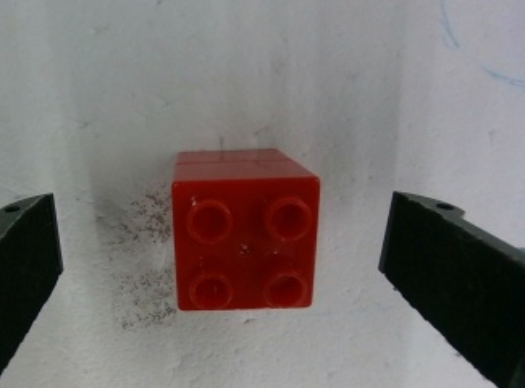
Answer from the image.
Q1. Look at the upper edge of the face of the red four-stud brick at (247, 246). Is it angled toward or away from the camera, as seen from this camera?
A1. Toward

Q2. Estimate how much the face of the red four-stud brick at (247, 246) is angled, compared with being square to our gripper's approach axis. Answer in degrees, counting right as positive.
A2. -2

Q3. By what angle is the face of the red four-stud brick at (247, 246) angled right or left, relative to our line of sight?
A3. 9 degrees right

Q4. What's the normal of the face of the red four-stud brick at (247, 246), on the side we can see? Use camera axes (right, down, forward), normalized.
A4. (0.19, 0.22, -0.96)

